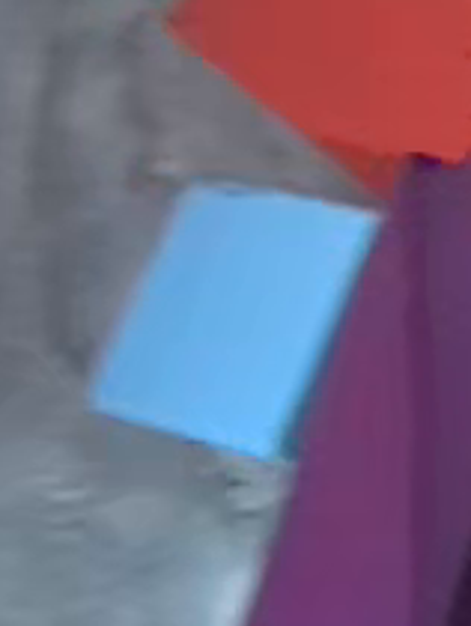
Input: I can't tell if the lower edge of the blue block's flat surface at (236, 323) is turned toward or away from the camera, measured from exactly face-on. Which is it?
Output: toward the camera
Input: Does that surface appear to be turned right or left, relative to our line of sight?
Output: left
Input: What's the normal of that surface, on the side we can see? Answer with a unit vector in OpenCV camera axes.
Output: [-0.68, -0.30, -0.67]
